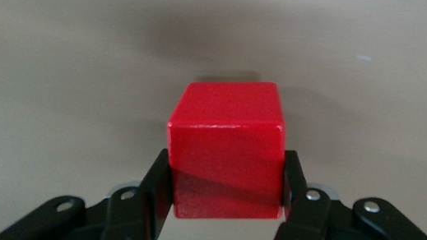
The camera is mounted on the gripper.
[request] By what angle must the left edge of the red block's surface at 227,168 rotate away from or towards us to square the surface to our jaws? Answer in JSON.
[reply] {"turn": "none", "degrees": 0}
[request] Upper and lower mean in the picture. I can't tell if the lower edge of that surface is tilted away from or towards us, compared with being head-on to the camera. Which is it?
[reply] away
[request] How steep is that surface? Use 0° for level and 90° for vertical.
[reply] 3 deg
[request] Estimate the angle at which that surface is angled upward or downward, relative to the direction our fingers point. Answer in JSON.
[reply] {"direction": "down", "degrees": 7}
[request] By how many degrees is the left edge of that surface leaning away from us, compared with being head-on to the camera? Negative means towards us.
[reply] 4
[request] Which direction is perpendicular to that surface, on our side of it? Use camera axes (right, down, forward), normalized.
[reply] (-0.10, 0.42, -0.90)
